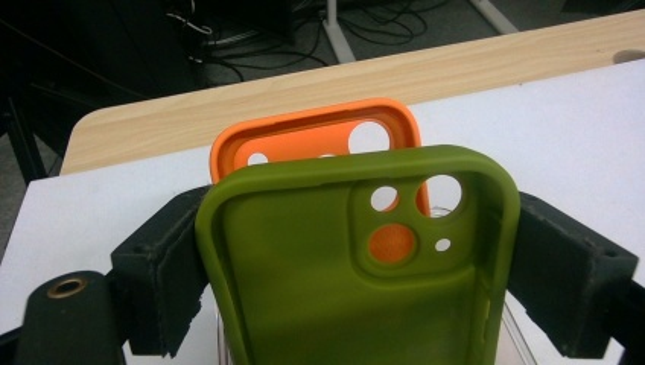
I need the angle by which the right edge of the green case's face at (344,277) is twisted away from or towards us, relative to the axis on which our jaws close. away from us by 3°
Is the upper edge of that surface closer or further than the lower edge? closer
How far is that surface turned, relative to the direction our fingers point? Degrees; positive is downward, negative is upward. 5
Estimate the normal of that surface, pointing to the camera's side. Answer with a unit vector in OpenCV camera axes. x=0.06, y=0.39, z=-0.92
